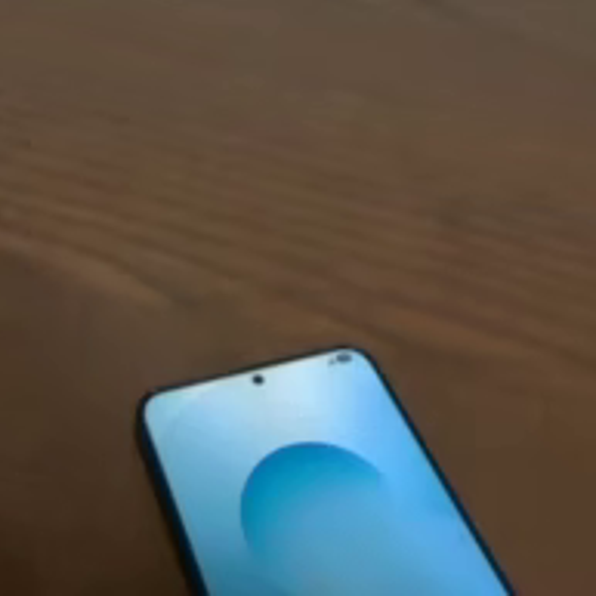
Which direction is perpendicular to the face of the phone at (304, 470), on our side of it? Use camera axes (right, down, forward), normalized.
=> [0.19, -0.67, -0.72]
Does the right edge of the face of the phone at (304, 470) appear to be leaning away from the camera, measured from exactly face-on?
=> yes
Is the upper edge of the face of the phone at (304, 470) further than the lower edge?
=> yes
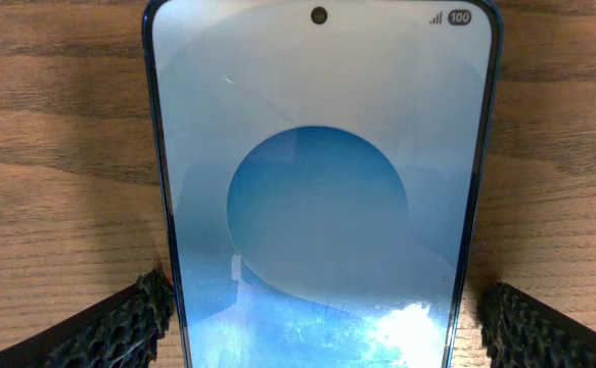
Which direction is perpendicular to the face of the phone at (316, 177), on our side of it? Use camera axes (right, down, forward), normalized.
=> [-0.11, 0.30, -0.95]
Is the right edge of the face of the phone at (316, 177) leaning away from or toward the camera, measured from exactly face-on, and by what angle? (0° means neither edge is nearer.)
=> 3 degrees toward the camera
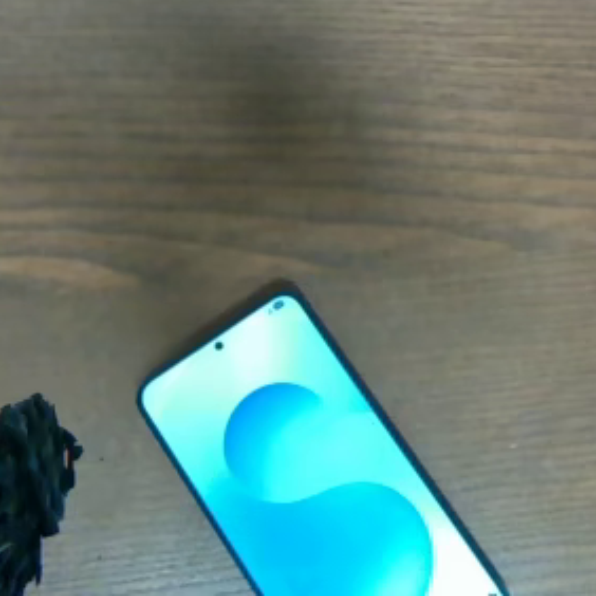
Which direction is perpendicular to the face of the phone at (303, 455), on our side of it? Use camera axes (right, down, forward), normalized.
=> [0.01, -0.16, -0.99]
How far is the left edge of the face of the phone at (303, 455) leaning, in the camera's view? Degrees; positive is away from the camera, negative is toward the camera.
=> -1
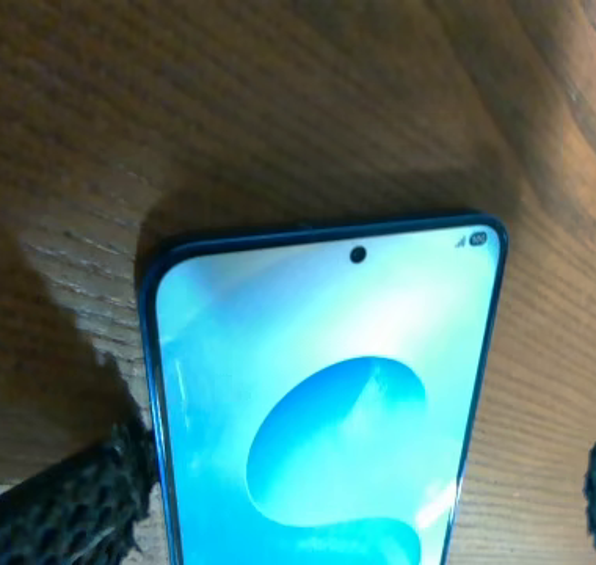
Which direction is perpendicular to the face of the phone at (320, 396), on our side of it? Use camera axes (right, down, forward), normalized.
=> [0.36, 0.39, -0.85]
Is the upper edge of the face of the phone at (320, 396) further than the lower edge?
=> no
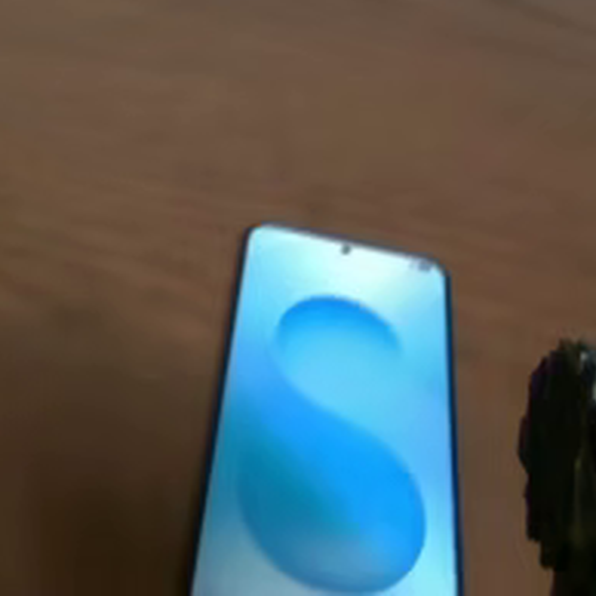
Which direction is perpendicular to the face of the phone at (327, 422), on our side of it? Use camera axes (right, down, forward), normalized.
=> [0.22, -0.60, -0.77]
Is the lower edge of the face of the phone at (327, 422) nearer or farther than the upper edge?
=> nearer
